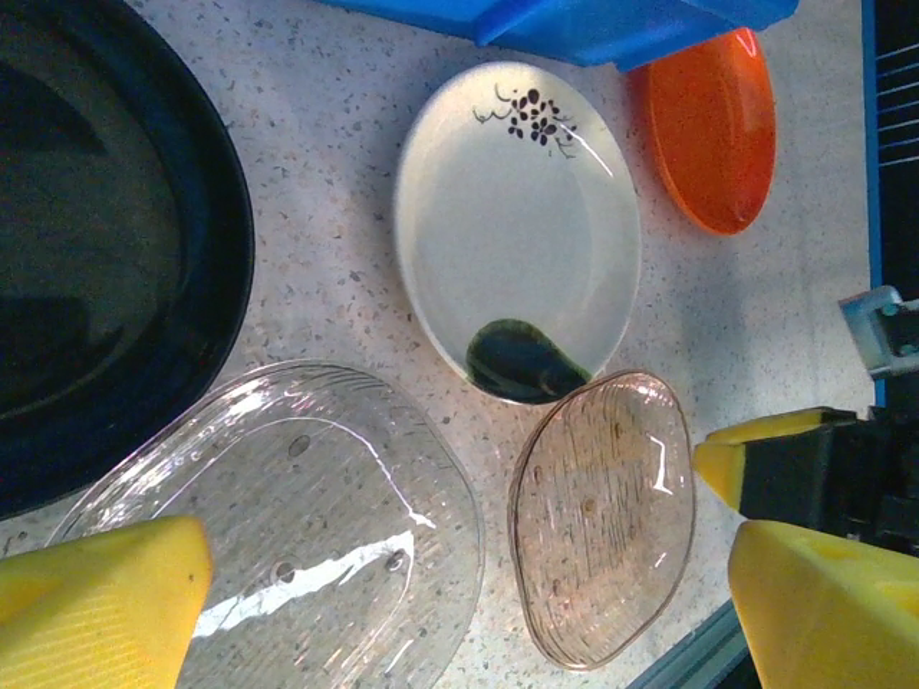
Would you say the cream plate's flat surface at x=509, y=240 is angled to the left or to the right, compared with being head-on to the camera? Right.
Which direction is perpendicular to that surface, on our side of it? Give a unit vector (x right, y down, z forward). (0.60, 0.01, -0.80)
